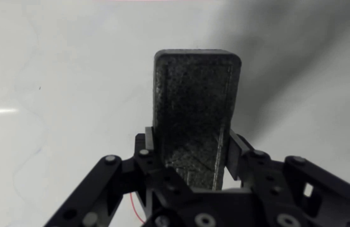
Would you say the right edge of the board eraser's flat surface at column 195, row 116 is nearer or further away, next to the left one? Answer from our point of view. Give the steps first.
Normal (right, down, forward): (0.13, 0.31, -0.94)
Result: further away
